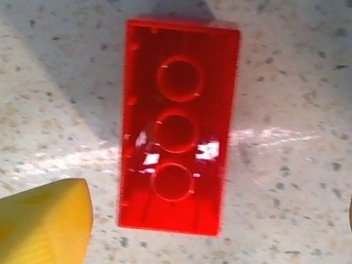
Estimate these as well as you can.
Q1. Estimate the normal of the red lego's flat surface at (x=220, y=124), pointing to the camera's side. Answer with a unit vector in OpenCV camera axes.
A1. (-0.11, 0.40, -0.91)

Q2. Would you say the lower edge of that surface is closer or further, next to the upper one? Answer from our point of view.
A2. further

